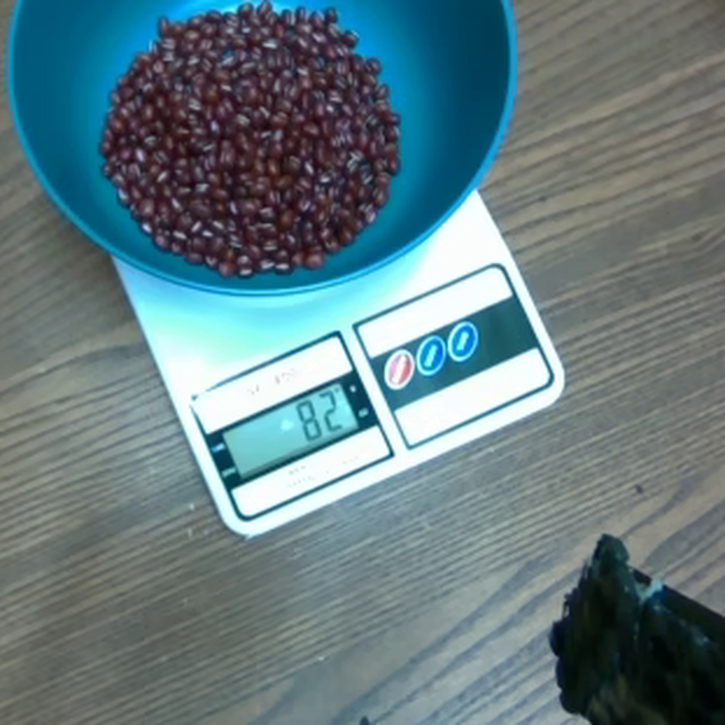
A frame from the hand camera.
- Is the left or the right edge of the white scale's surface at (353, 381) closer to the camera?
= the left edge
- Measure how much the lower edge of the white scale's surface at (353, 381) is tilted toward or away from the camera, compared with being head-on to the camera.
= 2 deg toward the camera
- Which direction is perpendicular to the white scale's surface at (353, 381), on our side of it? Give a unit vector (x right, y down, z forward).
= (0.18, -0.05, -0.98)
